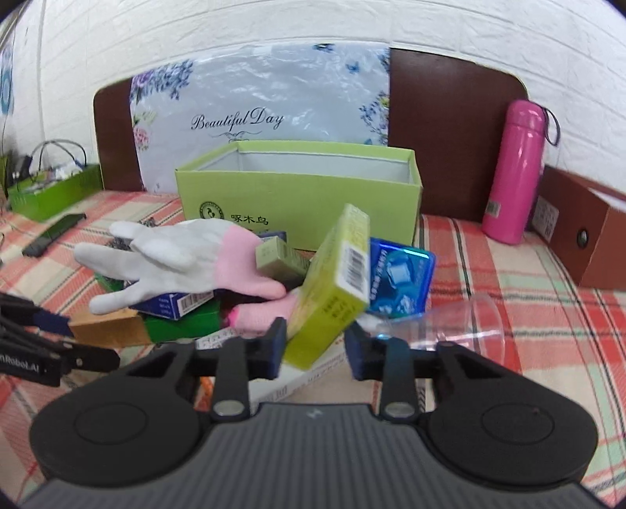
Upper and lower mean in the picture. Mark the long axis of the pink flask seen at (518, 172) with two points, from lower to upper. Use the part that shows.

(497, 241) and (533, 102)

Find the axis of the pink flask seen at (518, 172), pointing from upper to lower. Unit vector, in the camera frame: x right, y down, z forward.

x=-0.20, y=0.90, z=0.39

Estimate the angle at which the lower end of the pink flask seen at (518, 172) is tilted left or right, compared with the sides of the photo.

14 degrees left.

